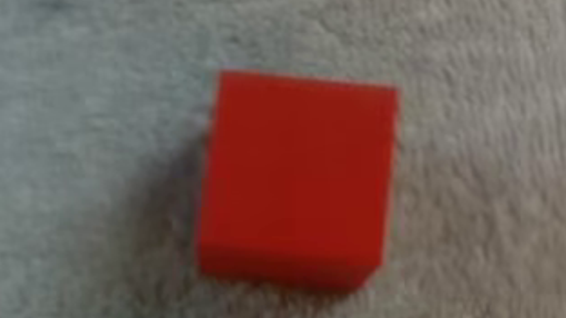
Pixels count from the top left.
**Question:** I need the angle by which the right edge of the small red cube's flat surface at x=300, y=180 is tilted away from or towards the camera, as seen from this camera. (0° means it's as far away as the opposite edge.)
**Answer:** 6 deg away from the camera

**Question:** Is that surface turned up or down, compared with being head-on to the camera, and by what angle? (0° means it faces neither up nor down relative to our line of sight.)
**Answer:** 15 deg up

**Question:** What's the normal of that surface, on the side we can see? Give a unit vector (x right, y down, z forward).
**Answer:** (0.09, -0.28, -0.95)

